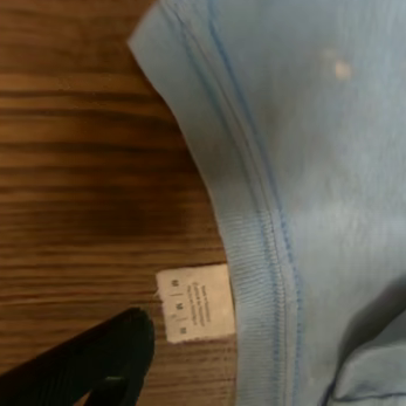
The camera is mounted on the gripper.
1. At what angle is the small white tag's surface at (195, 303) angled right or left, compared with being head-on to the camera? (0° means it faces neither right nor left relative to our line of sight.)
Left by 13°.
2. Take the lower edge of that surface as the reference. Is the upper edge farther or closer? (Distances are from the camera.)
Closer.
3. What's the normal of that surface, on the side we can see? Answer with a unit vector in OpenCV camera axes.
x=-0.20, y=0.23, z=-0.95
